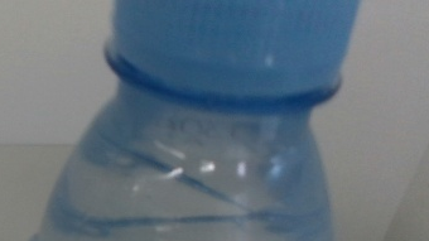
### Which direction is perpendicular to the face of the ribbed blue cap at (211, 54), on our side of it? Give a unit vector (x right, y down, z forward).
x=0.15, y=0.35, z=-0.92

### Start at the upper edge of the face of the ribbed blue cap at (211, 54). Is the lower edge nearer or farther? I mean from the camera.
Farther

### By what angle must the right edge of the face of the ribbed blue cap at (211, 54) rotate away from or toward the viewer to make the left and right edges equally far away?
Turn it 9° toward the viewer

